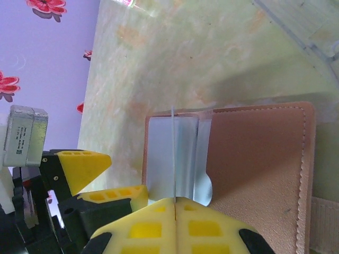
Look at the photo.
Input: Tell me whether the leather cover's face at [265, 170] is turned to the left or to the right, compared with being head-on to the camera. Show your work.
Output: Normal (right, down, forward): [-0.83, -0.12, -0.55]
Result: left
